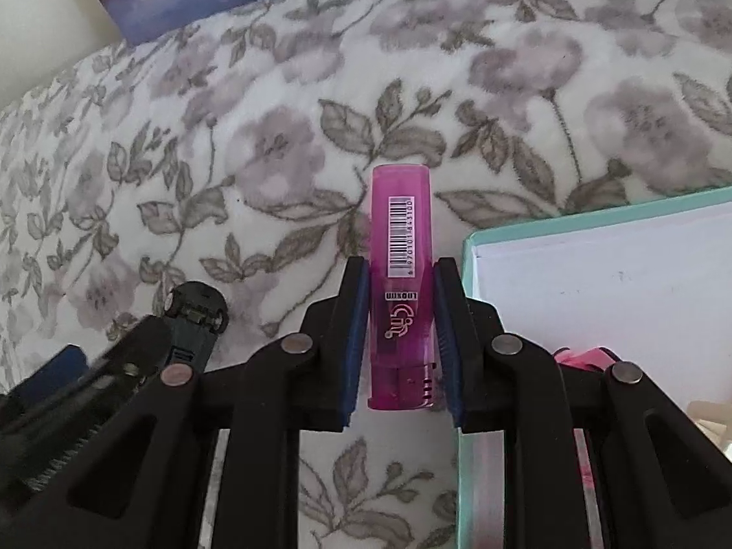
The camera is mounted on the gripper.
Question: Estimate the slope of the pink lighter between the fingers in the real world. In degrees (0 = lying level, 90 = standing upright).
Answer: 2°

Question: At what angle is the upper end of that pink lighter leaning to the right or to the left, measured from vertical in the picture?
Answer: 0°

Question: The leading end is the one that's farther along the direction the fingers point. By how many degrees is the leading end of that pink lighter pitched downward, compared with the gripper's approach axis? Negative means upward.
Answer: -50

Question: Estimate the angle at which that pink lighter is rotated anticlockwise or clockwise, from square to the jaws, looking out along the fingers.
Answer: 0°

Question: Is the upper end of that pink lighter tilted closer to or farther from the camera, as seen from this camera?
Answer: farther

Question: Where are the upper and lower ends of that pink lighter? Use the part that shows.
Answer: (401, 164) and (402, 410)

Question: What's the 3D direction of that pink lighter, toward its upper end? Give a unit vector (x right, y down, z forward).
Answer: (0.02, -0.99, 0.16)

